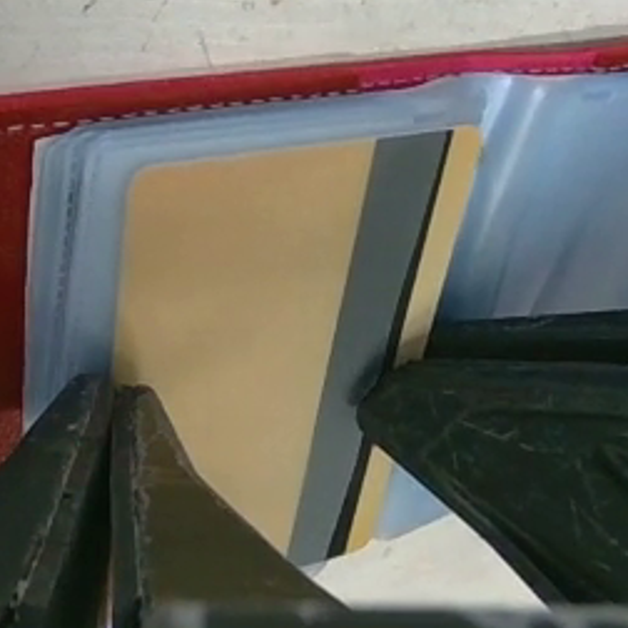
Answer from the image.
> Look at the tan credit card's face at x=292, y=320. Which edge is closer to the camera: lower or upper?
upper
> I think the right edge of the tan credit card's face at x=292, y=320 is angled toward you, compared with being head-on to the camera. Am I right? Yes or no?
no
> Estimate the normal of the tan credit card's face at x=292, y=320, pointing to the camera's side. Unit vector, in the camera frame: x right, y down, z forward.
x=0.51, y=0.53, z=-0.68
